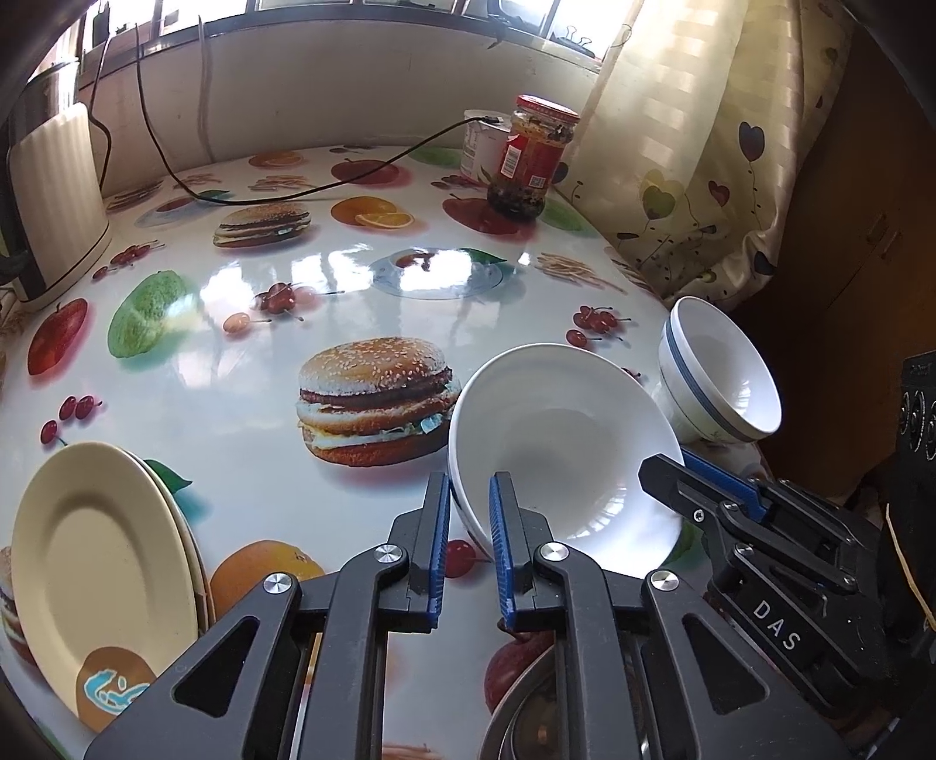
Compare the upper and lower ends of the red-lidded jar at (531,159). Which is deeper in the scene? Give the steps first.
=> Ends: upper (552,101); lower (510,218)
Axis, lower to upper (right, down, forward): [0.23, -0.59, -0.77]
Result: the lower end
